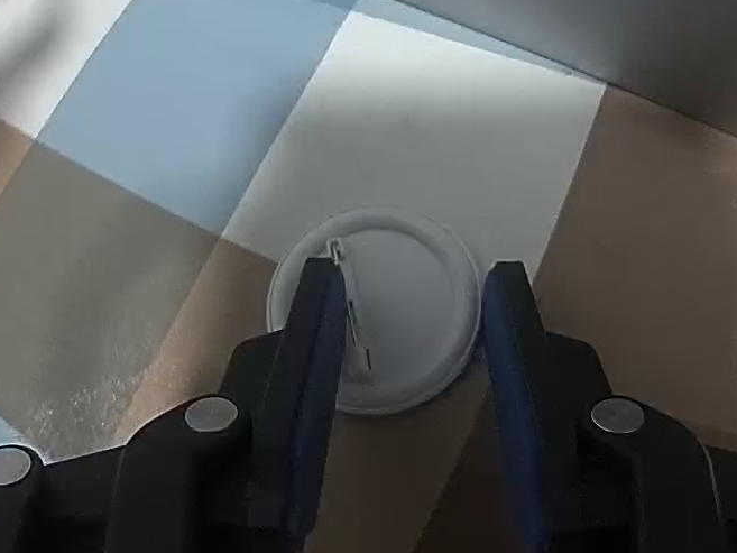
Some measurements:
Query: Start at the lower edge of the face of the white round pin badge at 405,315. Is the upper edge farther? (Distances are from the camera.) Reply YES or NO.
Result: YES
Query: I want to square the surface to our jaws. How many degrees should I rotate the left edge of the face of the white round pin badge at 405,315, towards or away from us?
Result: turn it 4° towards us
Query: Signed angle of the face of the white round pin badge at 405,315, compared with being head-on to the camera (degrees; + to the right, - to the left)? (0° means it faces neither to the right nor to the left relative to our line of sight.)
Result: -5
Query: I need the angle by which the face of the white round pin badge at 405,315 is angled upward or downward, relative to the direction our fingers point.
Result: 44° up
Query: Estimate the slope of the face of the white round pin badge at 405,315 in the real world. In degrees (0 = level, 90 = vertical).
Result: 4°
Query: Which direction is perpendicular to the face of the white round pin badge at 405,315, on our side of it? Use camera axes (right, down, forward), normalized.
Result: [-0.13, -0.25, -0.96]
